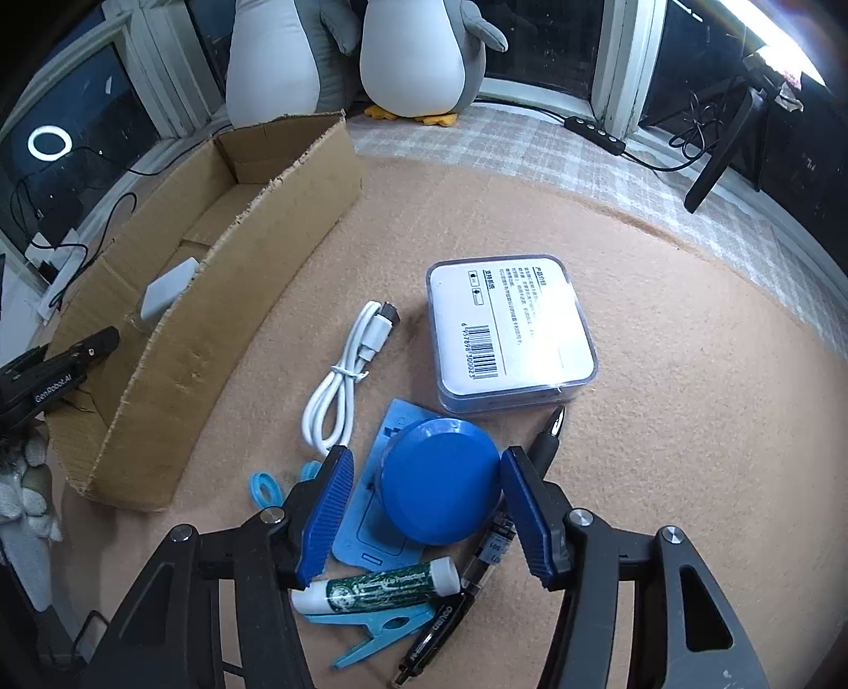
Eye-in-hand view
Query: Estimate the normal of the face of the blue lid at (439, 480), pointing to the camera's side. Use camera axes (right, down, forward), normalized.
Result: (0.05, -0.21, -0.98)
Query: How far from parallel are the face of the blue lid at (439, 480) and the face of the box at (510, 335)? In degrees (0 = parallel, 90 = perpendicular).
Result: 16°
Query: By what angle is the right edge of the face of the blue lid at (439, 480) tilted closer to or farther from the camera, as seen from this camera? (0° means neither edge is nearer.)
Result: 6° farther
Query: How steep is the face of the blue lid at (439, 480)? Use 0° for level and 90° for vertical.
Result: 17°
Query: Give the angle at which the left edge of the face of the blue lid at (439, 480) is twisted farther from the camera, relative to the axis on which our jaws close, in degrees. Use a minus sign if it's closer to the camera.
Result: -3
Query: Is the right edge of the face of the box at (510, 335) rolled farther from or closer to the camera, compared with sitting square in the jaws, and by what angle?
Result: 5° closer
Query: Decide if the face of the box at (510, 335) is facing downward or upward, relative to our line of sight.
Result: up
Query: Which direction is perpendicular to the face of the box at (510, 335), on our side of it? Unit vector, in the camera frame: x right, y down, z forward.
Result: (-0.08, -0.45, -0.89)
